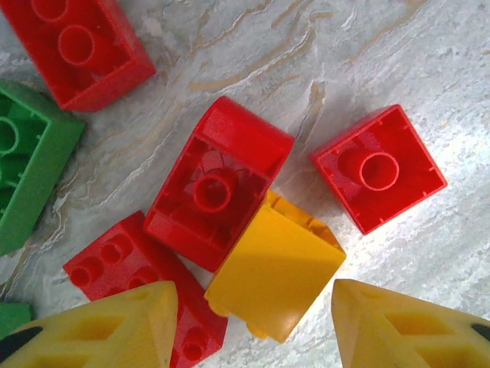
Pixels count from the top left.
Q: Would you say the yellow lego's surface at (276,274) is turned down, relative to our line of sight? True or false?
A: True.
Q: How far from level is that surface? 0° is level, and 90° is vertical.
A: 1 degree.
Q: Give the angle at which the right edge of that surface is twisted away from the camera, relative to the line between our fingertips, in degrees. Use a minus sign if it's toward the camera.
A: -3
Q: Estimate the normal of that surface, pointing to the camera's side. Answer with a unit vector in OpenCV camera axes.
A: [-0.08, 0.15, -0.99]
